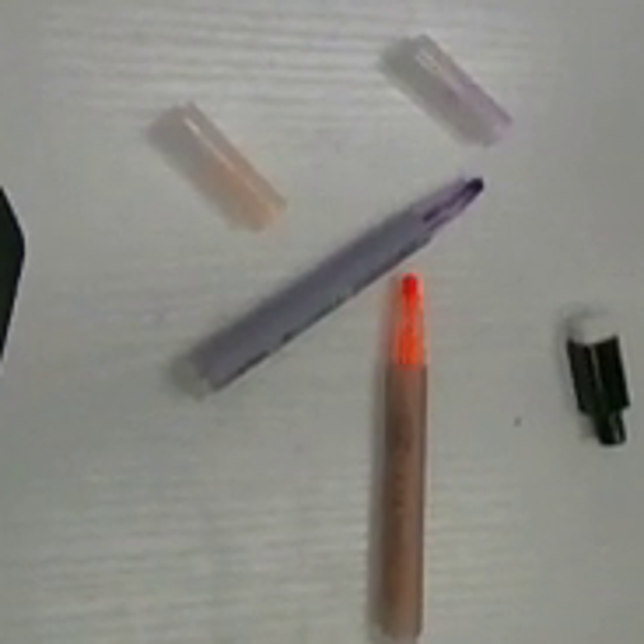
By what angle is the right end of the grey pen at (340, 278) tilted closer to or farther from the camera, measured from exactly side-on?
farther from the camera by 20 degrees
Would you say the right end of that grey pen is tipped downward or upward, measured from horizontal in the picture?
upward
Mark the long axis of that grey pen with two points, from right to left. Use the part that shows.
(481, 181) and (193, 378)
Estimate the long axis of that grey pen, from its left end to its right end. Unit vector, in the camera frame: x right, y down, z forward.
(0.78, -0.54, 0.31)
